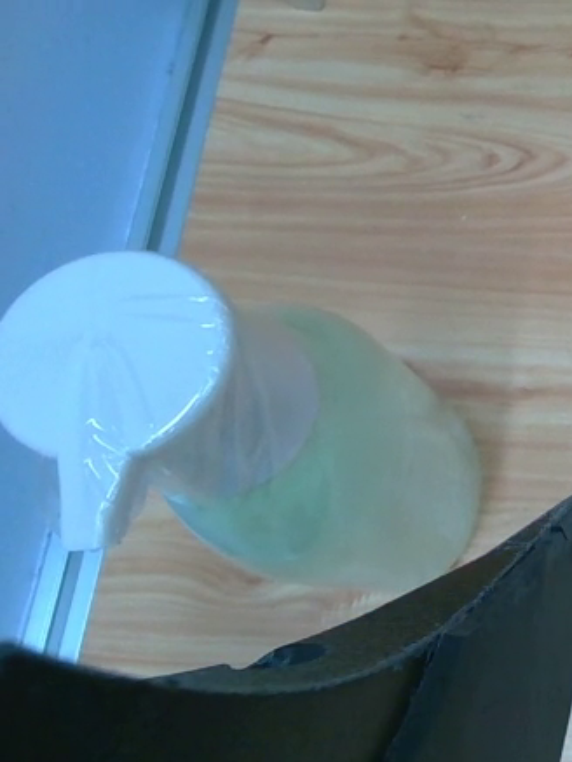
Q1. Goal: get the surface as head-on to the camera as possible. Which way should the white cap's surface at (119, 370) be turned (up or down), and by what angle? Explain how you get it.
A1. Normal (right, down, forward): (-0.36, -0.29, -0.89)
Result: turn it 20 deg down

